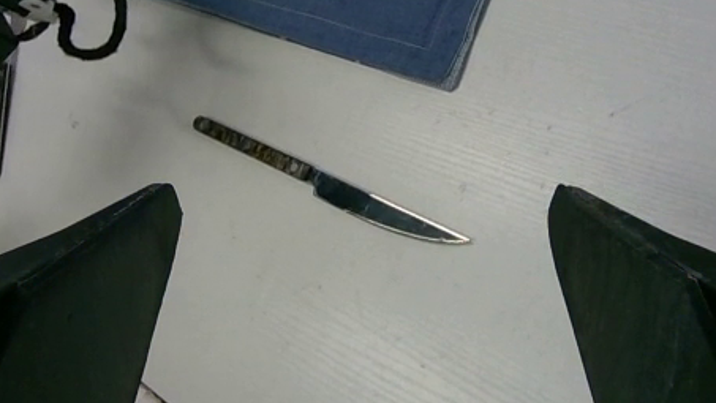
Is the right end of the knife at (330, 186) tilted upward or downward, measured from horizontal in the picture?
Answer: Down
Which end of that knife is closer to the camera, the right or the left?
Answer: Right
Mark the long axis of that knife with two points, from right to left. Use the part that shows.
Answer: (465, 253) and (195, 120)
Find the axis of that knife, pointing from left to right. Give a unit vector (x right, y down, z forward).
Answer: [0.81, 0.39, -0.44]
